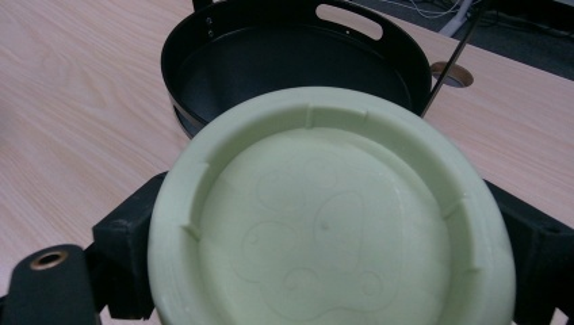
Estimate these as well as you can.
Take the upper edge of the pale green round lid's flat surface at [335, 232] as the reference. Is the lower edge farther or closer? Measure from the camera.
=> closer
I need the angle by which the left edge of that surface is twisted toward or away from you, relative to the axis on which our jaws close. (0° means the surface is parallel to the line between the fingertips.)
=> 0 degrees
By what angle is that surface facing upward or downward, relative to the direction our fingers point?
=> 42 degrees up
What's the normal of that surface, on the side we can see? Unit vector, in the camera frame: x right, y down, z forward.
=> x=0.00, y=-0.40, z=-0.91
